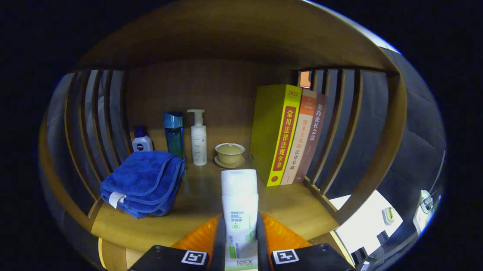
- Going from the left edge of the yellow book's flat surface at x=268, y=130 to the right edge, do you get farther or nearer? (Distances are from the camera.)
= nearer
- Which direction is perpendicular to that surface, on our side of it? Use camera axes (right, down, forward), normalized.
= [-0.97, 0.01, -0.26]
